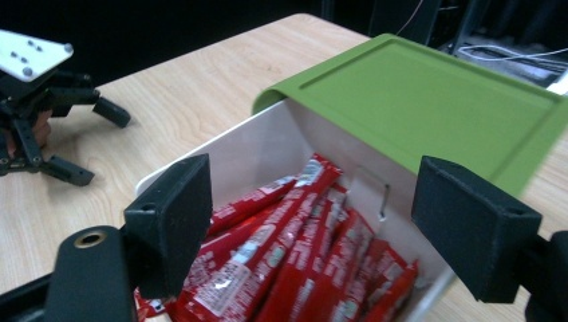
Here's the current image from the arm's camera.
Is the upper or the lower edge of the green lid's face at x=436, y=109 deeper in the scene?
upper
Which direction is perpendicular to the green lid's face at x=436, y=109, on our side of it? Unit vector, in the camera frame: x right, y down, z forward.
(-0.02, -0.70, -0.72)
